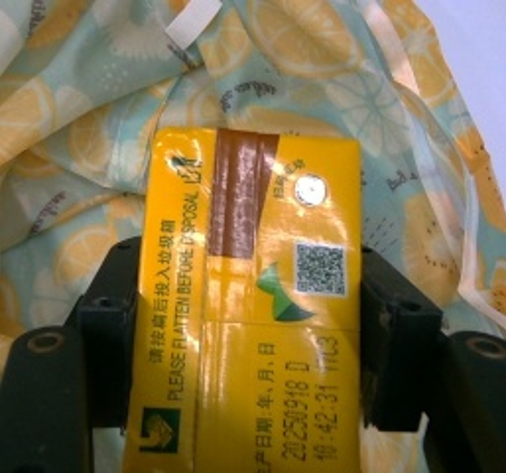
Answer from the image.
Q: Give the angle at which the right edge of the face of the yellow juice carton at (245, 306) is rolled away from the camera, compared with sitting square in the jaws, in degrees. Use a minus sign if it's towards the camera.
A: 2
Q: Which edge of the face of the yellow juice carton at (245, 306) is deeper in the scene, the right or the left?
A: Right
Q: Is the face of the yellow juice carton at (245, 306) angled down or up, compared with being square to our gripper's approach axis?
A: Up
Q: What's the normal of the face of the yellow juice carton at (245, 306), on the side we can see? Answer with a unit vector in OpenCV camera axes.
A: [0.17, -0.22, -0.96]
